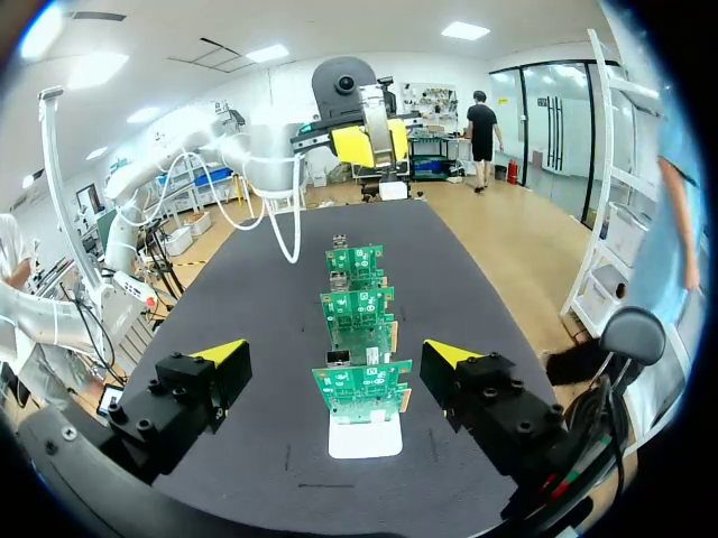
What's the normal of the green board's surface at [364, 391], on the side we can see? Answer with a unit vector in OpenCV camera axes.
(0.06, 0.56, -0.83)
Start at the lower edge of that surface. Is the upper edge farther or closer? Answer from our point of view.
closer
